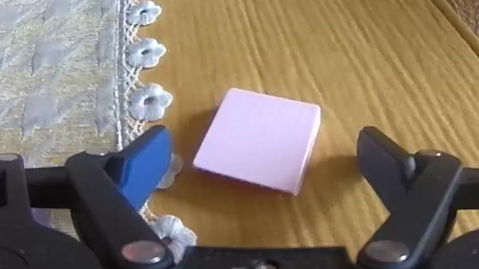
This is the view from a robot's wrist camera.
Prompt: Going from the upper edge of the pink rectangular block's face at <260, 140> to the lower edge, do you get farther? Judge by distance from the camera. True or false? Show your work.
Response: Normal (right, down, forward): x=-0.09, y=-0.51, z=-0.86
Result: false

